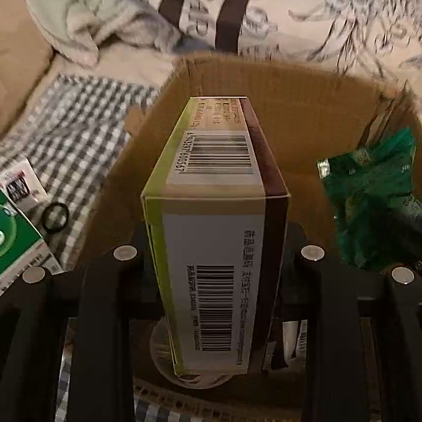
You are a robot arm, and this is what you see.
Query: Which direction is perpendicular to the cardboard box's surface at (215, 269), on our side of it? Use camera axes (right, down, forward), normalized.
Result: [-0.02, 0.54, -0.84]
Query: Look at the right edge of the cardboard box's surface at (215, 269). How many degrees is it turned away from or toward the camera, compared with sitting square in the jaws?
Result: 1 degree toward the camera.
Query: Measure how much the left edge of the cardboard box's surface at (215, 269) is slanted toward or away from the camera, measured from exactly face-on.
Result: 1 degree away from the camera.
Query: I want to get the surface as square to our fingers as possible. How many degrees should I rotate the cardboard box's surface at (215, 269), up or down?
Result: 0 degrees.
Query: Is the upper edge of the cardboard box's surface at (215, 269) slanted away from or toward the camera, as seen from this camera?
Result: Toward the camera.
